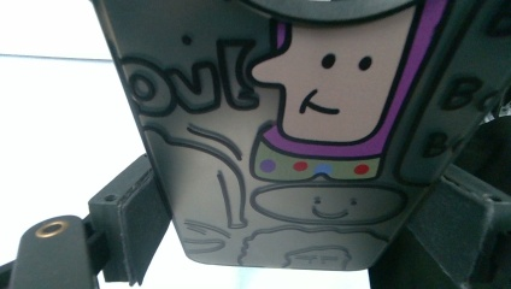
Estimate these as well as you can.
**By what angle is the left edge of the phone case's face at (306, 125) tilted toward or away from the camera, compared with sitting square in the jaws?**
away from the camera by 3°

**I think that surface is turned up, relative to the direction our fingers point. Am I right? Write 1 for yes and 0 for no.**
0

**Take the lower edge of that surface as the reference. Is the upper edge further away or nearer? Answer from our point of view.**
nearer

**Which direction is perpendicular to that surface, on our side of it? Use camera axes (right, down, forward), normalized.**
[-0.06, 0.63, -0.77]

